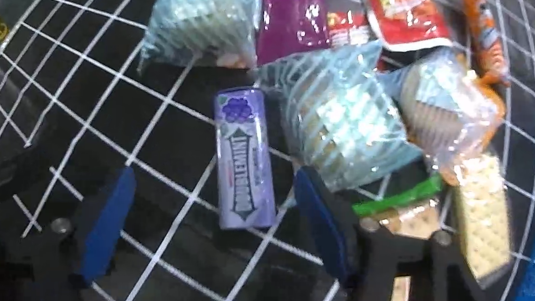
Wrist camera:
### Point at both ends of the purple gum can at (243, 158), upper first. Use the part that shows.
(238, 88) and (247, 229)

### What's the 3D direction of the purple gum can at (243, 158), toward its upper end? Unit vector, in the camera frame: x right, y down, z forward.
x=-0.10, y=-0.97, z=0.22

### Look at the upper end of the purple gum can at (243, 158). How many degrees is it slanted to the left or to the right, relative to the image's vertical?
left by 4°

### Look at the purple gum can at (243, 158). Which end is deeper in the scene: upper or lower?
upper

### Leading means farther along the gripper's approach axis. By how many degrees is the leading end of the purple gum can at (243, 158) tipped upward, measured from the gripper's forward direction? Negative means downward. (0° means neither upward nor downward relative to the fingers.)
50

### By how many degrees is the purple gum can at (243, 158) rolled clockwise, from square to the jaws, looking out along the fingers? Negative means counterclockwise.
-3

